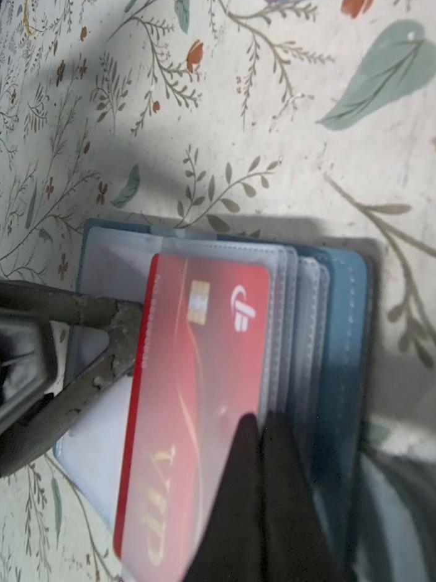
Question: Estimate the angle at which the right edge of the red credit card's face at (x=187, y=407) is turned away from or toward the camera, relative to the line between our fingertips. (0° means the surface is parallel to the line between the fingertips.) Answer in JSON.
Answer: {"direction": "toward", "degrees": 45}

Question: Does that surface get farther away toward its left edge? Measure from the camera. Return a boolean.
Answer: true

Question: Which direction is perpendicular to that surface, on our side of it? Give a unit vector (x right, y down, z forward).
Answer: x=-0.77, y=-0.06, z=-0.63

